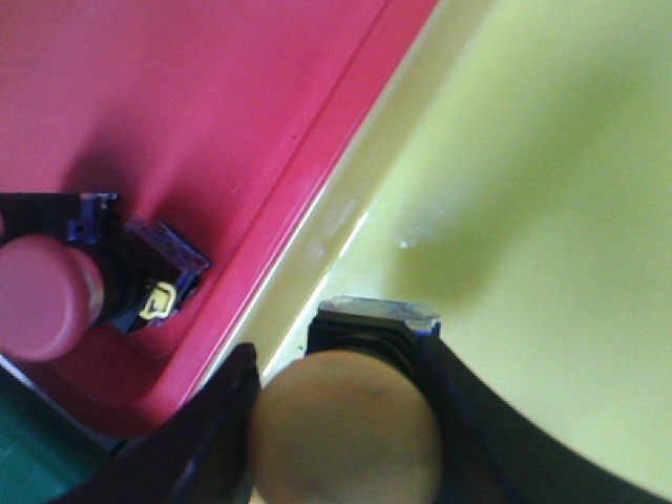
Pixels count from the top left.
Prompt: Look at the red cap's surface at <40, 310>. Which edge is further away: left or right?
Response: The left edge.

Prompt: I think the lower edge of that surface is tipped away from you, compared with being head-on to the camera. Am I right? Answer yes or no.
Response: Yes.

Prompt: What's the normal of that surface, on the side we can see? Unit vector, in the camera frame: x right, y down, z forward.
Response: (-0.20, 0.12, -0.97)

